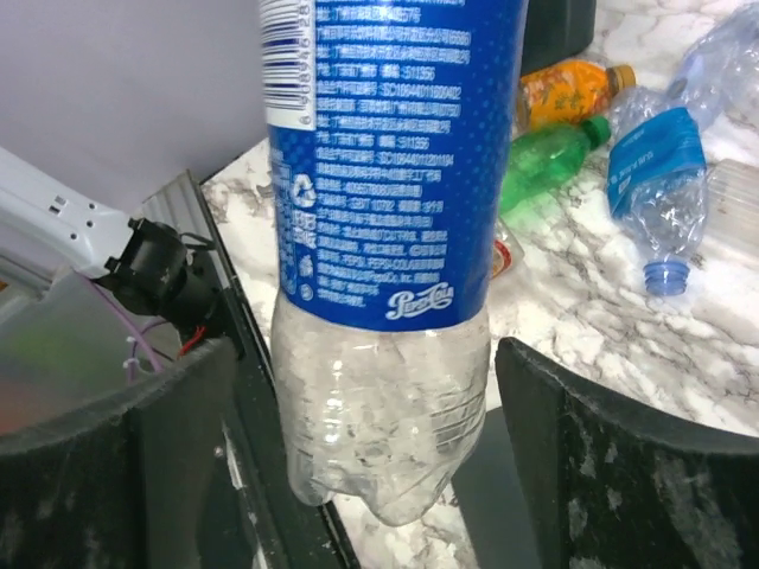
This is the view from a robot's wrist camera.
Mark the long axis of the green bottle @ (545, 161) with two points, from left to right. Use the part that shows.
(491, 200) and (605, 118)
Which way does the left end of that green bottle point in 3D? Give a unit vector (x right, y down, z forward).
x=-0.79, y=0.57, z=-0.21
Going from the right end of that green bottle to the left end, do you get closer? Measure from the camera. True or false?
True.
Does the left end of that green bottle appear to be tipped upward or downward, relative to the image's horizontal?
Down.
